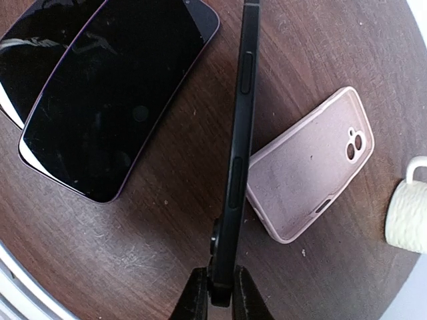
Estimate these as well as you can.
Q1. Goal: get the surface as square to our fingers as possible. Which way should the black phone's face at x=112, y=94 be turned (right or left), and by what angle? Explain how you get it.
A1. Normal (right, down, forward): x=0.37, y=0.11, z=-0.92
Fingers: x=0.02, y=-0.41, z=0.91
Result: turn it left by 24 degrees

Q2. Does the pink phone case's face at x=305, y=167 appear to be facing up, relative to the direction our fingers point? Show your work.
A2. Normal (right, down, forward): x=0.32, y=0.07, z=-0.94
Fingers: x=0.02, y=-0.41, z=0.91
Result: yes

